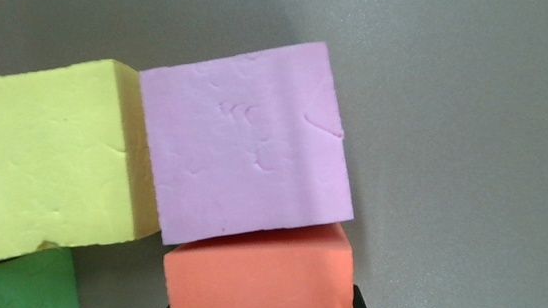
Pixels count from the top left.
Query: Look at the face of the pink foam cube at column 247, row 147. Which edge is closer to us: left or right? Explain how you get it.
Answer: Normal (right, down, forward): (-0.08, -0.08, -0.99)
Result: right
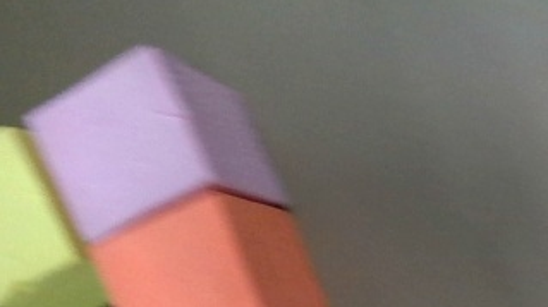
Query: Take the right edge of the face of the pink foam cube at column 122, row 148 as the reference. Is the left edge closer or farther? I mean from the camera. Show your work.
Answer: Normal (right, down, forward): (-0.51, -0.23, -0.83)
Result: farther
